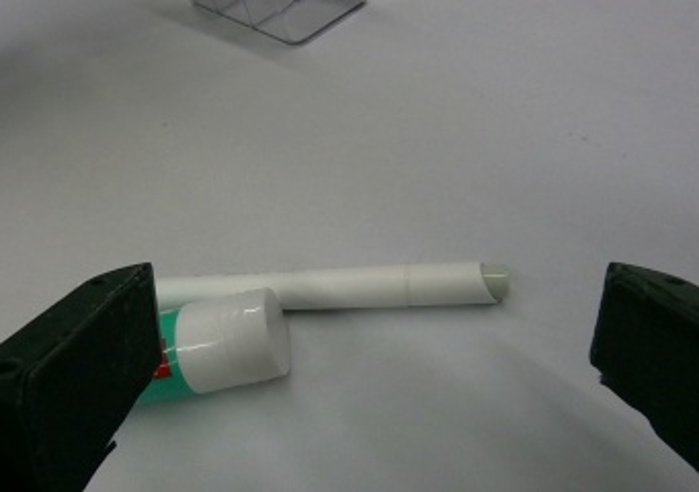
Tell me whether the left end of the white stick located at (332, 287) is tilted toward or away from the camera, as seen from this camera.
Away from the camera.
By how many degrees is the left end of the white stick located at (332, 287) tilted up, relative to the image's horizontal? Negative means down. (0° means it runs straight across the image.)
0
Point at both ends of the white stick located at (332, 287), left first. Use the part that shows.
(156, 287) and (508, 286)
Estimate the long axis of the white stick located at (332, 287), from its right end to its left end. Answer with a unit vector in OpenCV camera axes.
(-0.99, 0.02, 0.14)
